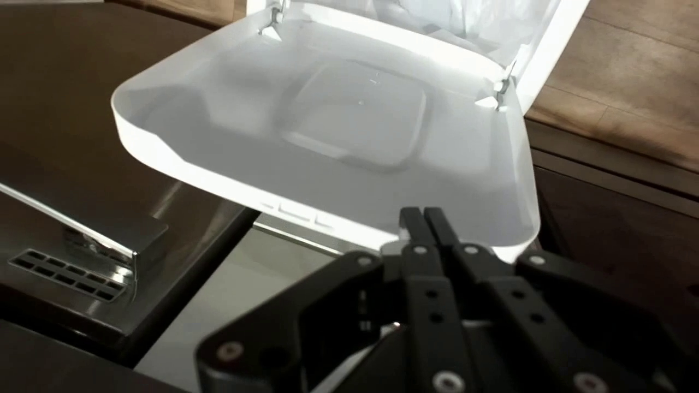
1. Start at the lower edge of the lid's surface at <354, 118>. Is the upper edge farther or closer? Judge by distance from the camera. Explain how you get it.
Normal (right, down, forward): [0.22, -0.73, -0.64]
Result: Farther.
